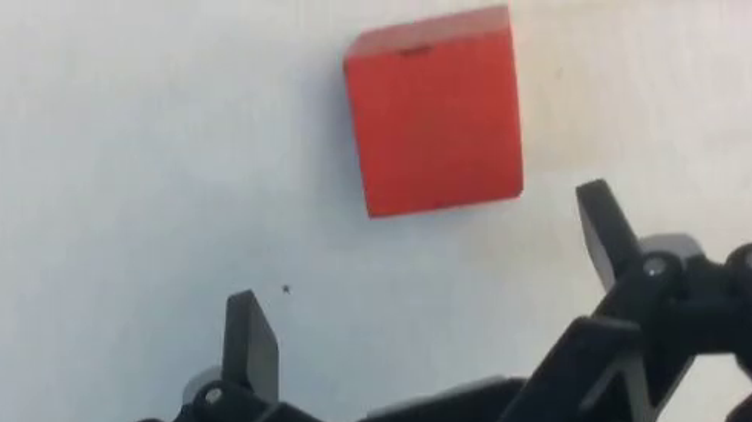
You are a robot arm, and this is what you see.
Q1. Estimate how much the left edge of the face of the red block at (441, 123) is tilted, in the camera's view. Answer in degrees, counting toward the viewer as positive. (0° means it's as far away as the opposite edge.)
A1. -2

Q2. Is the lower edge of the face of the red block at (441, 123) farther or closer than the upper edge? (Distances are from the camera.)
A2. farther

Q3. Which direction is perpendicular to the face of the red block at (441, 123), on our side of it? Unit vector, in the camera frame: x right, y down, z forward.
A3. [-0.09, 0.32, -0.94]

